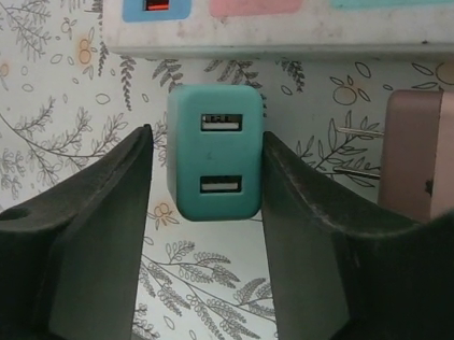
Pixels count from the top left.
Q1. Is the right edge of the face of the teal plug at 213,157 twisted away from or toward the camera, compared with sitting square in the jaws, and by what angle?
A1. 6° away

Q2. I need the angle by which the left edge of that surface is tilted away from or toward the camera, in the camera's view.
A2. 7° toward

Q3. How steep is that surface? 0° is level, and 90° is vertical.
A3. 41°

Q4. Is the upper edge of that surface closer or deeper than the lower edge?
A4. closer

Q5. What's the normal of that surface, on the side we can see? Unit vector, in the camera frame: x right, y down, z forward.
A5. x=0.15, y=0.23, z=-0.96

